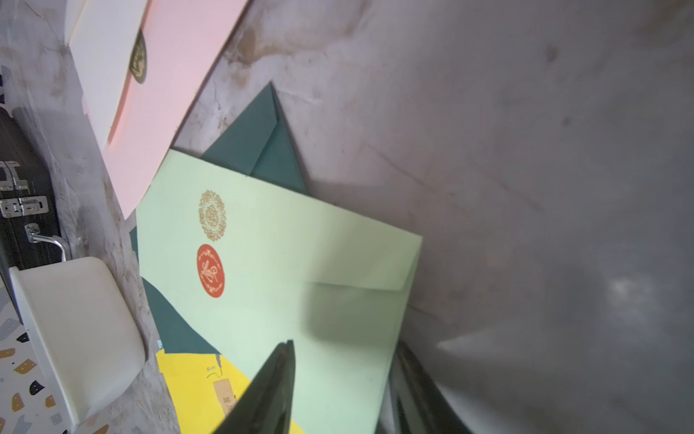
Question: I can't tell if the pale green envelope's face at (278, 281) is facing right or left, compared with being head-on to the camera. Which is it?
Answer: left

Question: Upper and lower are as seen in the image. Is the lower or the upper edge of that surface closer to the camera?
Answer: upper

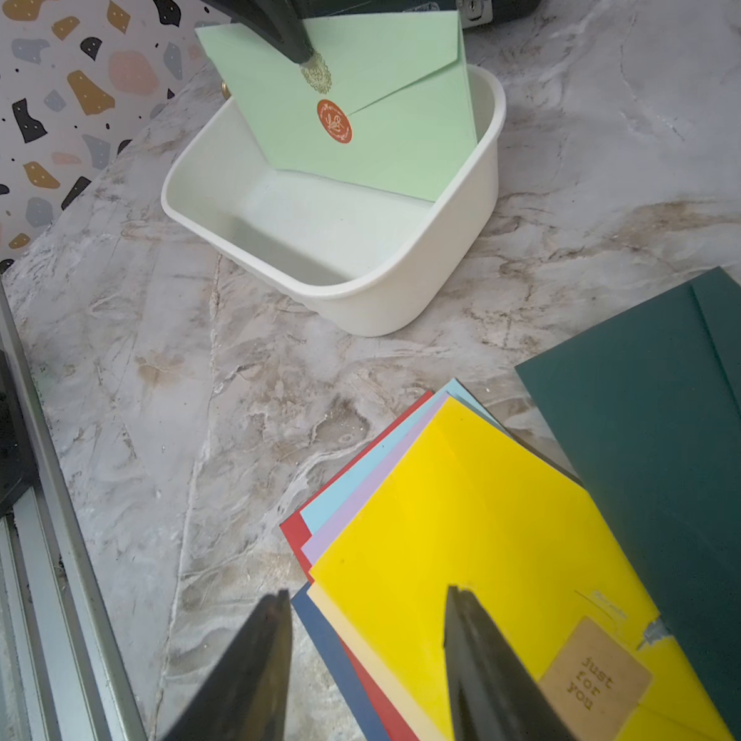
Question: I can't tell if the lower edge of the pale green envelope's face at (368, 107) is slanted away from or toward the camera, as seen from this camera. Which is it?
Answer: away

